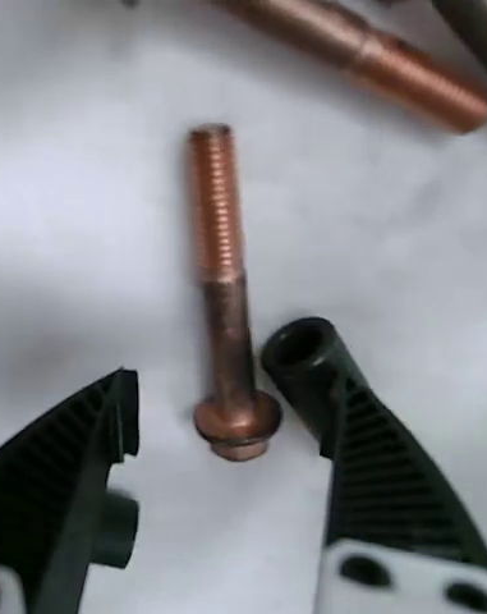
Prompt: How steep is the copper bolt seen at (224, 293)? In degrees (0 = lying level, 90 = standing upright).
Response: 5°.

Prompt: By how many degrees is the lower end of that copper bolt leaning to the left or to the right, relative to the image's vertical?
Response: 6° to the right.

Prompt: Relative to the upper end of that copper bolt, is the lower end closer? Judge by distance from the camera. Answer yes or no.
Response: No.

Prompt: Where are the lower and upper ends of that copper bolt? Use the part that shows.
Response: (241, 461) and (206, 124)

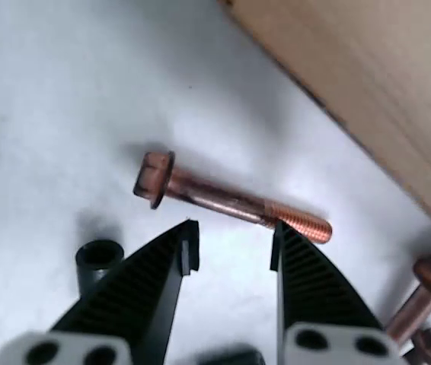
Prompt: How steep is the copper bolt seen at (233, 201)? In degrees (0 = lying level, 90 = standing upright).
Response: 4°.

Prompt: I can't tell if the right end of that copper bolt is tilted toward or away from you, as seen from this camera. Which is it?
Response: Away from me.

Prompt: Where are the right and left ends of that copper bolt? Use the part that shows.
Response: (332, 232) and (138, 172)

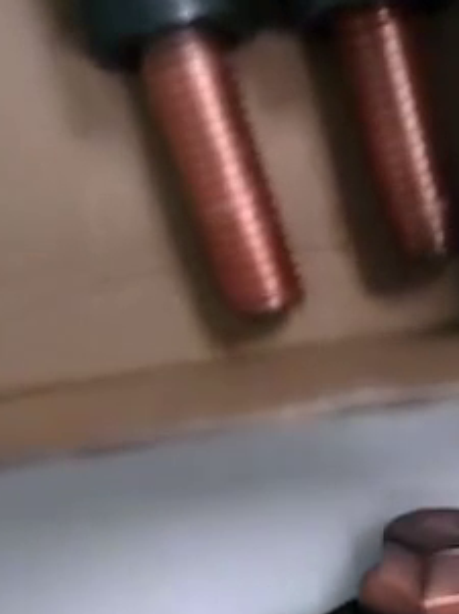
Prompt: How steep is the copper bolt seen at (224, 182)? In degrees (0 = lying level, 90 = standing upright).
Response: 4°.

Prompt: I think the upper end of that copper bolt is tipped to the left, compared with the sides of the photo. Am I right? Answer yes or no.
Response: Yes.

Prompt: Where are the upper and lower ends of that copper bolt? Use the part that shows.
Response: (167, 33) and (275, 314)

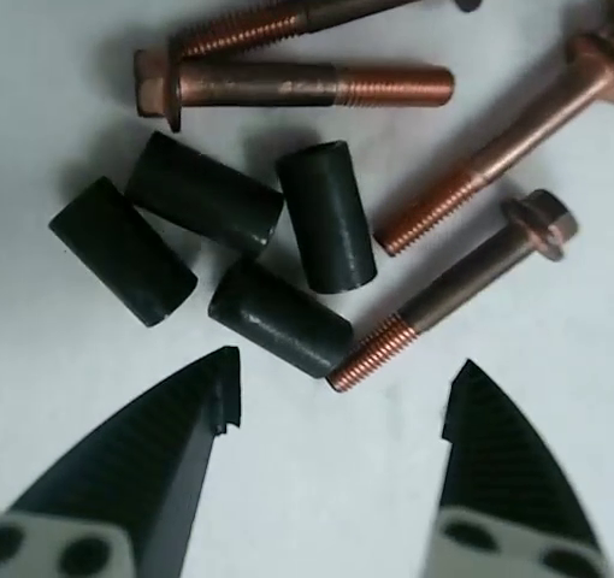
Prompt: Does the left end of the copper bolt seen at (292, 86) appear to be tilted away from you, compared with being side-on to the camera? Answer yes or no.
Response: No.

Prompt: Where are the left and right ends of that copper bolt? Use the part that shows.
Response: (135, 85) and (453, 86)

